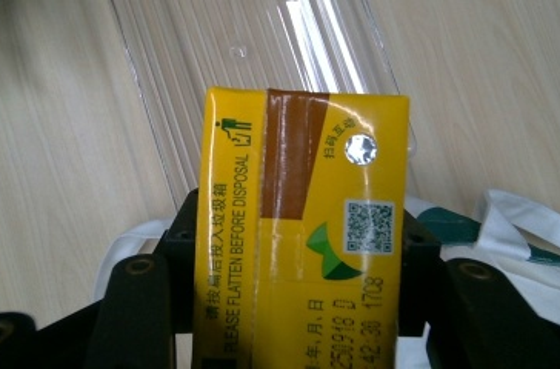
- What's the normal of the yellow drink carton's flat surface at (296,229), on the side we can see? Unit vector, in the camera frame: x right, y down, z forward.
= [0.02, 0.00, -1.00]
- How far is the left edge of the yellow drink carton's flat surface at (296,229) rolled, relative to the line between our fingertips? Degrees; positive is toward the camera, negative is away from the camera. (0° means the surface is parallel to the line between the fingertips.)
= -4
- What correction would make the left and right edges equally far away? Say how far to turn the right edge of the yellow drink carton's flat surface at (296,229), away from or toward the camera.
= Turn it toward the camera by 4 deg
